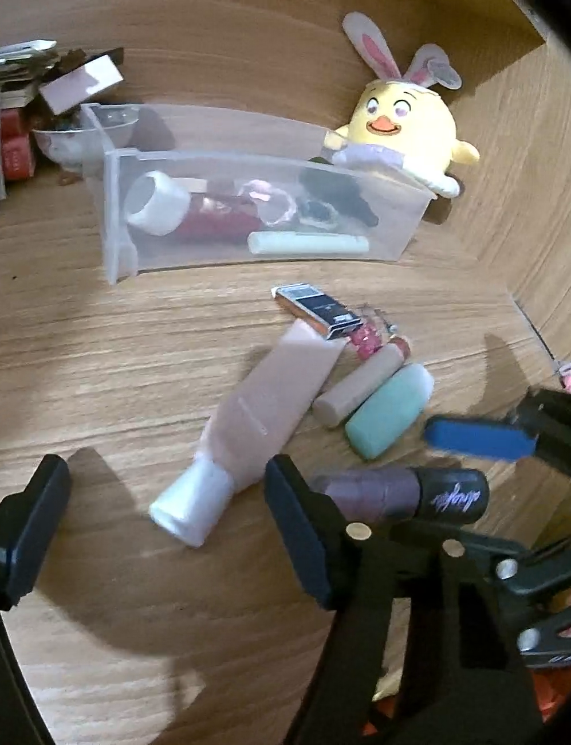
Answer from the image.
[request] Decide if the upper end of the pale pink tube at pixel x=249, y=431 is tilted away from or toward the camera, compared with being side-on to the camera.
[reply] away from the camera
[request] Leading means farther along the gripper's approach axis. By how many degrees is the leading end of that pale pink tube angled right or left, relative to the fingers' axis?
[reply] right by 41°
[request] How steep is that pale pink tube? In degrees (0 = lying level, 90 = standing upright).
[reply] 7°
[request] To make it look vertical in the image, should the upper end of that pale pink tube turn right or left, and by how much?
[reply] turn it left by 37°
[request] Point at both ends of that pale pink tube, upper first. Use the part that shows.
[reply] x=324, y=324 and x=168, y=532
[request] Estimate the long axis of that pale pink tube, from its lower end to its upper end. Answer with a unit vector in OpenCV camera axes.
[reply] x=0.38, y=-0.51, z=0.77
